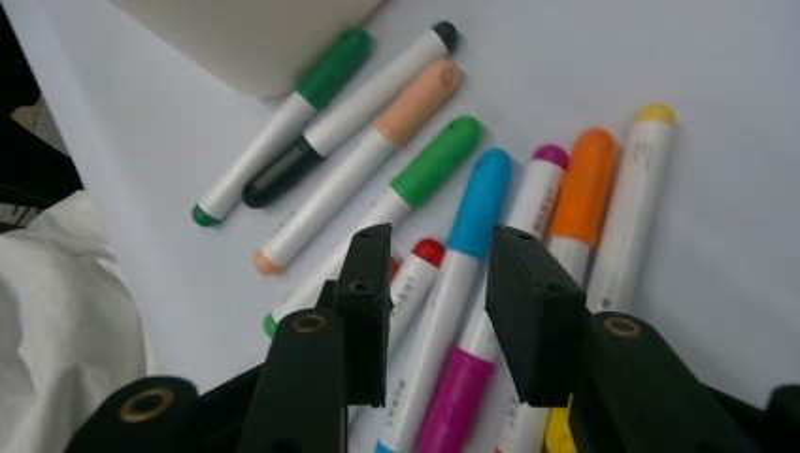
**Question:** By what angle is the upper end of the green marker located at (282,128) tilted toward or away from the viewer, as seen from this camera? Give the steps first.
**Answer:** Ends: upper (367,33); lower (198,224)
Axis, lower to upper (right, down, forward): (0.68, -0.72, -0.08)
Result: 6° toward.

